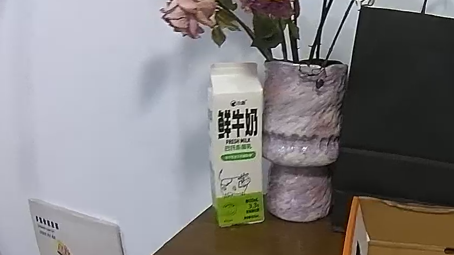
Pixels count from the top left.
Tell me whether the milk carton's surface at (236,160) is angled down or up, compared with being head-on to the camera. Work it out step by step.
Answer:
Normal (right, down, forward): x=0.14, y=0.20, z=-0.97
Result: down
